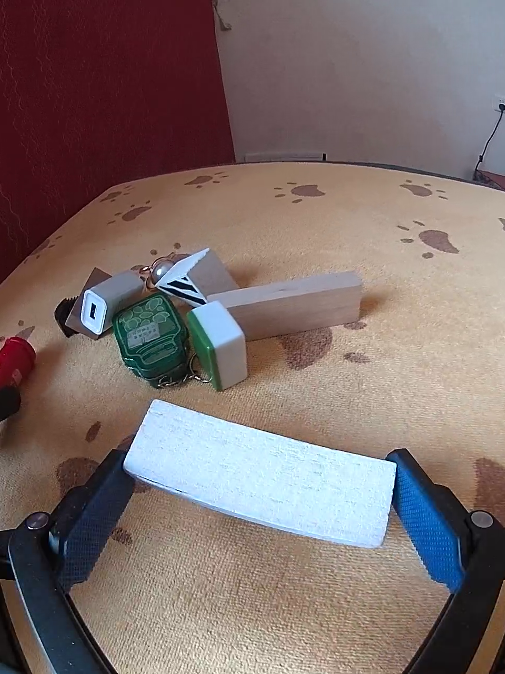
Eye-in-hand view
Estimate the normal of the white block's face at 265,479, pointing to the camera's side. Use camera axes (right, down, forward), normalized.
(-0.01, -0.57, -0.82)
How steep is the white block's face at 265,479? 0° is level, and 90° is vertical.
11 degrees
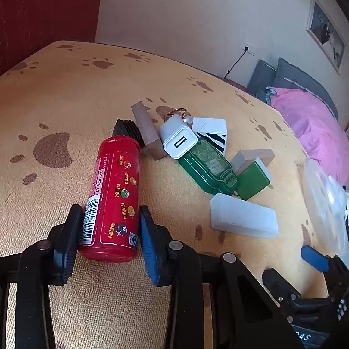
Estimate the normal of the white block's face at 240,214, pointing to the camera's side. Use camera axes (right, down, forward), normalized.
(0.41, -0.52, -0.75)
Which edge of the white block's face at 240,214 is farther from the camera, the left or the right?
Right
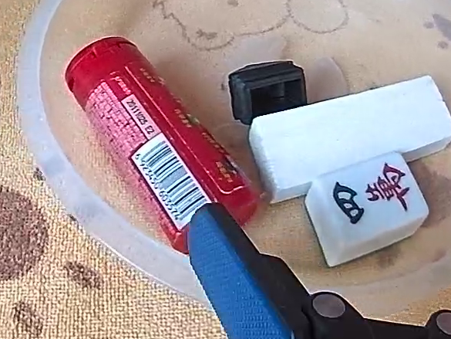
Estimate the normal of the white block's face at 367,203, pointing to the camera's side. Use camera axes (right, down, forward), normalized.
(0.05, -0.55, -0.83)
